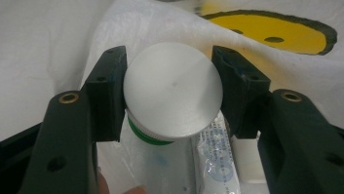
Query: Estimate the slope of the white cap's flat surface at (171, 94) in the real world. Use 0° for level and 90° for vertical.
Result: 14 deg
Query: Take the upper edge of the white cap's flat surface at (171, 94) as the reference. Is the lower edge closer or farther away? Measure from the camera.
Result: closer
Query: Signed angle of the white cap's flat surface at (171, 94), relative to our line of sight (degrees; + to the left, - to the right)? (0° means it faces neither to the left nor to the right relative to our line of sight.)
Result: -8
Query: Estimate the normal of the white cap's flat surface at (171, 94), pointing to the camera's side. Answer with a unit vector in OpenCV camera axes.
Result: (0.13, -0.27, -0.95)
